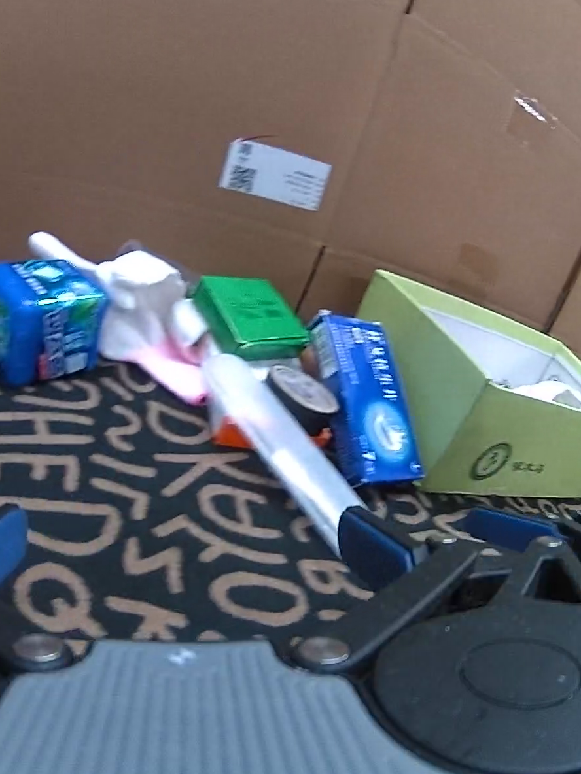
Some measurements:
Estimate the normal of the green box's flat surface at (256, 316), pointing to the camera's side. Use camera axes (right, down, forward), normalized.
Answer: x=0.50, y=-0.62, z=-0.60
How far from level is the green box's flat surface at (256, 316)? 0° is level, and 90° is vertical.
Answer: 15°.
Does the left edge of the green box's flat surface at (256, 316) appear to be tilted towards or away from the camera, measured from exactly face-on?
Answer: Towards the camera.
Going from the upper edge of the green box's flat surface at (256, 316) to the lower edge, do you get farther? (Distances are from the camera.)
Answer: No.
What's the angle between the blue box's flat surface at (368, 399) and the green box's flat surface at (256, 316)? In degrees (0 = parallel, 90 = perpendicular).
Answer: 14°.
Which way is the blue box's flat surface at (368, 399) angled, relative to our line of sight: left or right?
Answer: Right.
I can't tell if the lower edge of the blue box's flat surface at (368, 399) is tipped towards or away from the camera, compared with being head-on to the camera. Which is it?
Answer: Towards the camera.
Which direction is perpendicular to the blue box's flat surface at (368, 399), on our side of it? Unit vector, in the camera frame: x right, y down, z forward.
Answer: x=0.51, y=-0.43, z=-0.74
